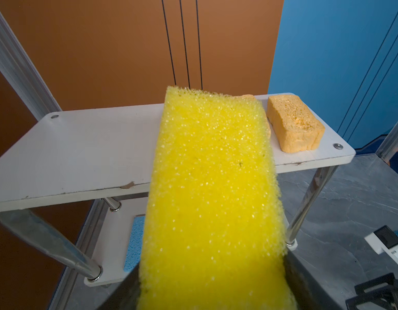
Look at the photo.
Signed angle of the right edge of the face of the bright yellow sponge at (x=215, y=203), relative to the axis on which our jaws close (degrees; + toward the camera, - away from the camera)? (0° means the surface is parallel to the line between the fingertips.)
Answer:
-10
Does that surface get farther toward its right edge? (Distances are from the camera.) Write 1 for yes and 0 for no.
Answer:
1
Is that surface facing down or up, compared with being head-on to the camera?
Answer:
up
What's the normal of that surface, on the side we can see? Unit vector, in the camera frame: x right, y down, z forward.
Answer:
x=0.08, y=-0.49, z=-0.87
